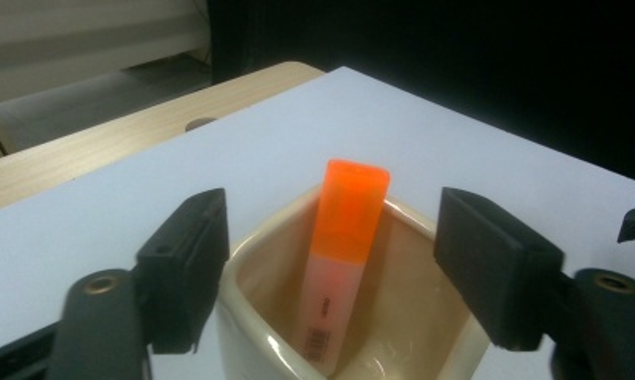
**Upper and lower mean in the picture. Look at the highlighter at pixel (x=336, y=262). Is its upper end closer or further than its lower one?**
Closer.

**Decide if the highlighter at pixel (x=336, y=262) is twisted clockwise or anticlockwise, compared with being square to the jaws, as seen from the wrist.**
Clockwise.

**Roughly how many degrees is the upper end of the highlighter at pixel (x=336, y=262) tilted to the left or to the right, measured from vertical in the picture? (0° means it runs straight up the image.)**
Right by 14°.

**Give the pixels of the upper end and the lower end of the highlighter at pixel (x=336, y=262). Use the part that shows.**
(x=361, y=164) and (x=309, y=370)

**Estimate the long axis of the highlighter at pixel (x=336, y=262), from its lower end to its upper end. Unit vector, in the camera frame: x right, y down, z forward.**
x=0.18, y=-0.89, z=-0.41

